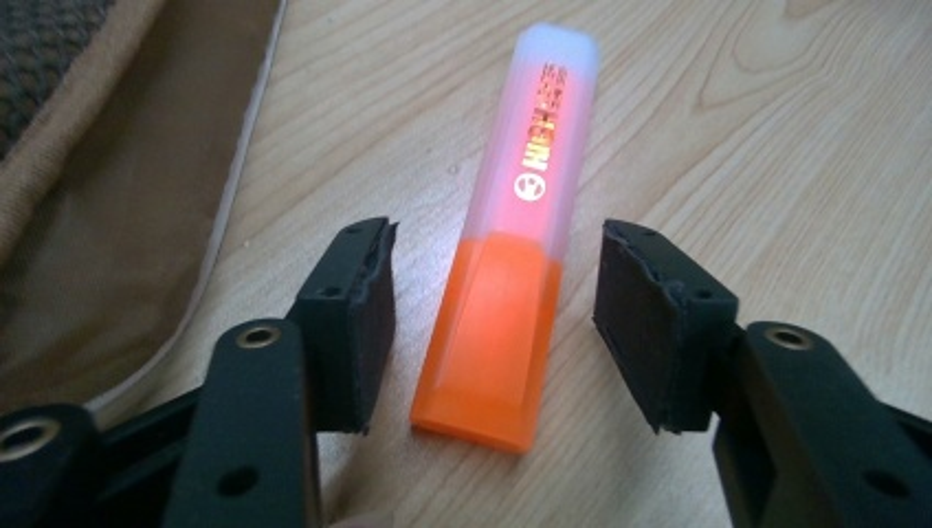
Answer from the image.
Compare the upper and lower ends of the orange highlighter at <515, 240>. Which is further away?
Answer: the upper end
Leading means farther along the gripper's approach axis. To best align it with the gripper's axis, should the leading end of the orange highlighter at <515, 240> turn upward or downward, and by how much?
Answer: turn it downward by 43°
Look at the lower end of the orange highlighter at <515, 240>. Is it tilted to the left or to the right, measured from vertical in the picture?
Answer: to the left
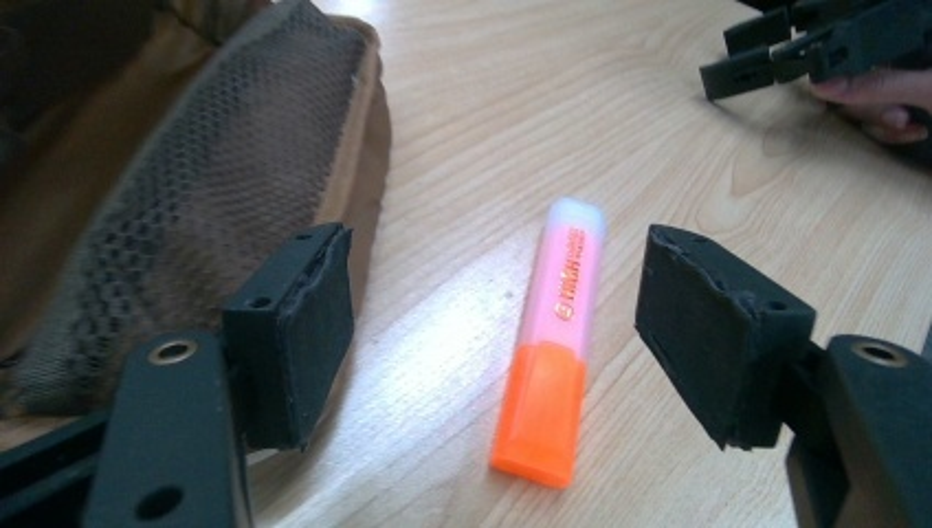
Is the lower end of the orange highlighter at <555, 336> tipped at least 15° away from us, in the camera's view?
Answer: no
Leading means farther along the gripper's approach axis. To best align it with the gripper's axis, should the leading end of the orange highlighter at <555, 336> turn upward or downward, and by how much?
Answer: turn it downward by 31°
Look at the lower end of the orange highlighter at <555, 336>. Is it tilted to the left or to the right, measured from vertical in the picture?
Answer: to the left
